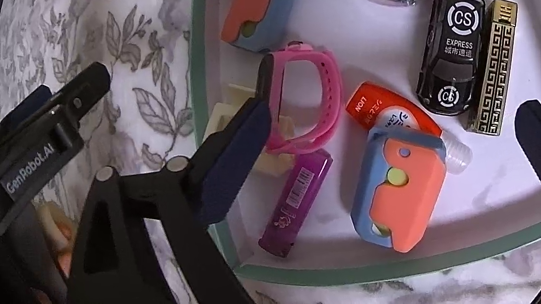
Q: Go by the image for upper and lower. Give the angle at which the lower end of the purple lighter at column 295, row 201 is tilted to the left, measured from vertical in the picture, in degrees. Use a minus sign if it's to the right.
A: 24
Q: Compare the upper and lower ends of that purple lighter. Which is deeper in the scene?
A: Lower
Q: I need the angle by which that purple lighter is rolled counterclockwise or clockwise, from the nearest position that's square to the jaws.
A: CW by 27 degrees
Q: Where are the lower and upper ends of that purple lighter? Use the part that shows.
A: column 271, row 254 and column 319, row 147
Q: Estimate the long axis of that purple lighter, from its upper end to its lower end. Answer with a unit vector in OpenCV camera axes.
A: x=-0.40, y=0.87, z=0.29
